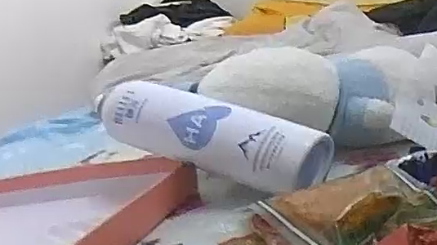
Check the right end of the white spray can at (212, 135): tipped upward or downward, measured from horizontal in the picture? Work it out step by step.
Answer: Ends: right (325, 177); left (98, 101)
Result: Downward
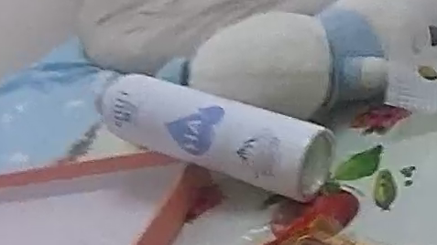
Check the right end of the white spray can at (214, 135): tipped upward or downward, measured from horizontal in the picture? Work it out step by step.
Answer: Ends: right (330, 173); left (98, 97)
Result: Downward
